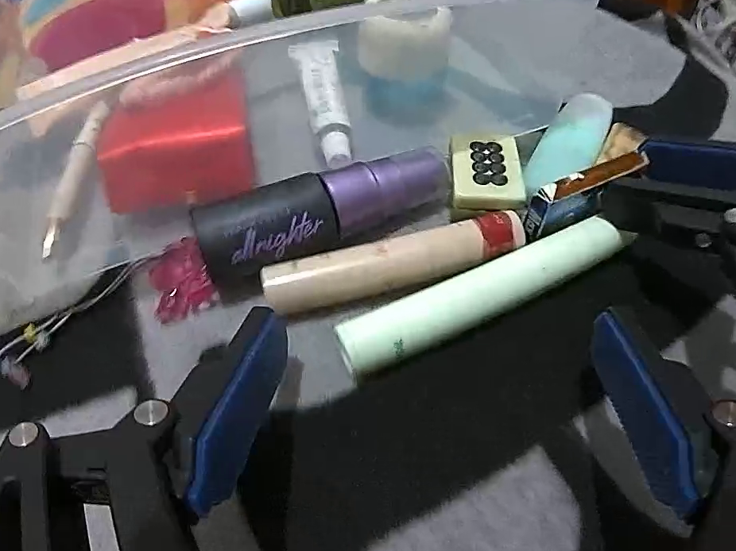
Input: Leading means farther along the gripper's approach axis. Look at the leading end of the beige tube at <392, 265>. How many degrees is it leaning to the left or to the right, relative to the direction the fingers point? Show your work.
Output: Ends: right <521, 229>; left <263, 297>
Axis, left to right (right, down, forward): x=0.96, y=-0.26, z=0.12
Fingers: x=0.13, y=-0.43, z=0.89
Result: right by 70 degrees
